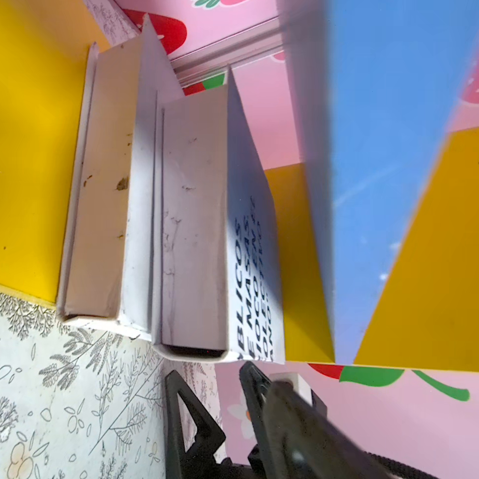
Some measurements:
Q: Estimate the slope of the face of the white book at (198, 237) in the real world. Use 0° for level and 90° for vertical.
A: 87°
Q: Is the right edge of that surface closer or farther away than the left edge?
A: Closer
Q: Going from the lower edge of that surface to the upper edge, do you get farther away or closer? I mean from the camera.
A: Farther away
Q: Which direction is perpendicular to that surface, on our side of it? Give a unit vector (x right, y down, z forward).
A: [-0.25, -0.28, -0.93]
